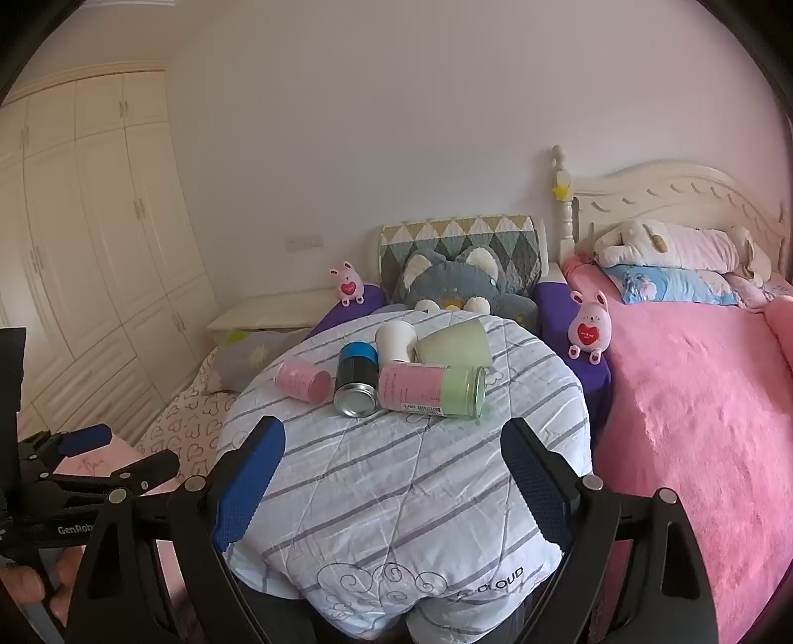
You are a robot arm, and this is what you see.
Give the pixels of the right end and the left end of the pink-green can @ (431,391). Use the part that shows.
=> (484,396) and (378,384)
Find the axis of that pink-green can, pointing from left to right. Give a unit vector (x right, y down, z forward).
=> [0.92, 0.03, -0.40]
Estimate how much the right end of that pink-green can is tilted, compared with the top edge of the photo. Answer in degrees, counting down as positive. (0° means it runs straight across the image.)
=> 6
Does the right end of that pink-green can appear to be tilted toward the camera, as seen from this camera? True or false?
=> true
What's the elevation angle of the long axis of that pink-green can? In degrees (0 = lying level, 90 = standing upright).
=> 1 degree
